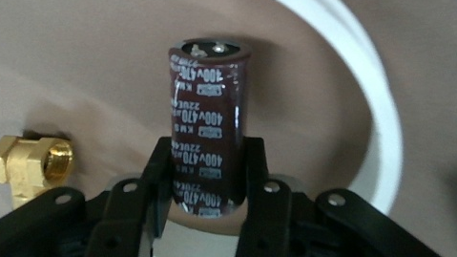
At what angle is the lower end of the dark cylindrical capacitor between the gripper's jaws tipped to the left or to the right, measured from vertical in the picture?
to the left by 1 degree

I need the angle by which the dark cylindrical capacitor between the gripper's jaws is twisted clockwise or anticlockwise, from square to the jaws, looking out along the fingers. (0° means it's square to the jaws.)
clockwise by 3 degrees

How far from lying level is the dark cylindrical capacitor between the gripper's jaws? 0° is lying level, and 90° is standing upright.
11 degrees

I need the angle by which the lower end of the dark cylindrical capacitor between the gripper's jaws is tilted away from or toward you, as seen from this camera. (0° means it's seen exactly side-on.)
away from me by 26 degrees

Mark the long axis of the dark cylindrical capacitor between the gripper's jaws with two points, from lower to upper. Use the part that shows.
<206, 217> and <208, 39>

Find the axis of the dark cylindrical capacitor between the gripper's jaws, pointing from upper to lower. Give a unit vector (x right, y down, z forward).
x=-0.02, y=0.91, z=0.42

